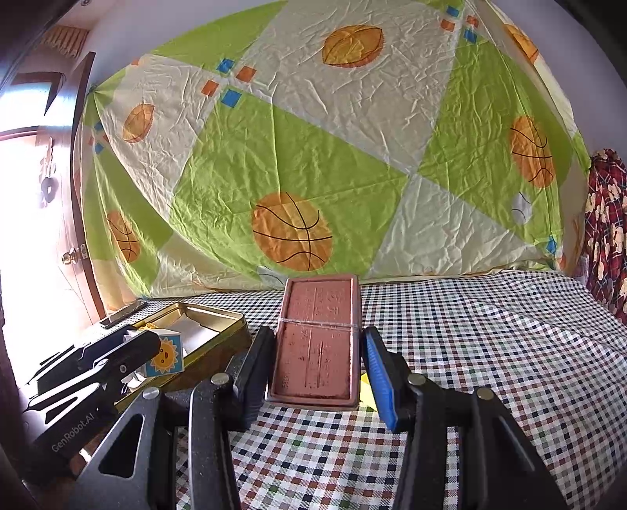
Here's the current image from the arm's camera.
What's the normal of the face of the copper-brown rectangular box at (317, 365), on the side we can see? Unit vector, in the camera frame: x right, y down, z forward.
[-0.16, -0.66, -0.73]
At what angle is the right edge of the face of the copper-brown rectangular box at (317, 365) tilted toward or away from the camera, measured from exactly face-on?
toward the camera by 9°
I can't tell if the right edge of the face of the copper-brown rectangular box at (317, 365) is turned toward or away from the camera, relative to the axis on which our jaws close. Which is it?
toward the camera
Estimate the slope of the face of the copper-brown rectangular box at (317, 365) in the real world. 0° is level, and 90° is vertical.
34°
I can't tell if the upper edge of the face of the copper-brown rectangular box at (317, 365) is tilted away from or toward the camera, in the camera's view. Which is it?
away from the camera
